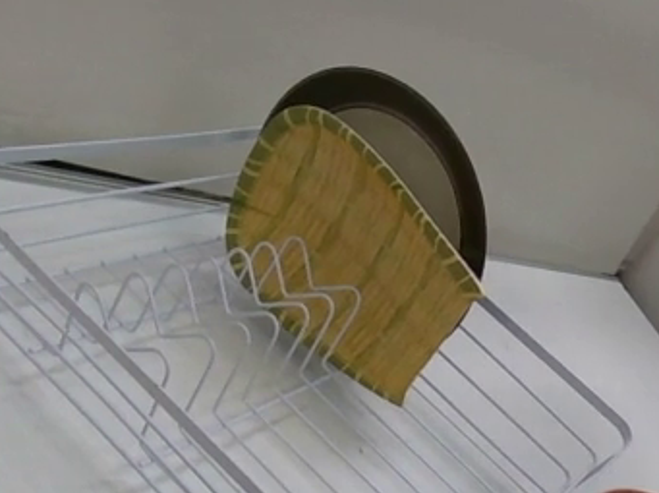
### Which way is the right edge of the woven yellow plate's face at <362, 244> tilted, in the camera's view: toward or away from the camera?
Toward.

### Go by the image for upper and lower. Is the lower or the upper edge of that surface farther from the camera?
Lower.

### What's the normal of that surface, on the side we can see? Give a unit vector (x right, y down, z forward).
x=-0.58, y=0.15, z=-0.80

